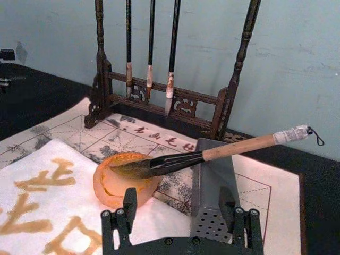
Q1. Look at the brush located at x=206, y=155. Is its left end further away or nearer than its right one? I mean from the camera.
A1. Further away

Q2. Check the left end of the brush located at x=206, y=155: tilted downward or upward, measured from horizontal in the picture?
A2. Down

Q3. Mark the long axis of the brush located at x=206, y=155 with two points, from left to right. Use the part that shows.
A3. x=112, y=177 and x=312, y=130

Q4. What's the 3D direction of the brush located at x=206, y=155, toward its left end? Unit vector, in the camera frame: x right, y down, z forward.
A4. [-0.91, 0.27, 0.33]

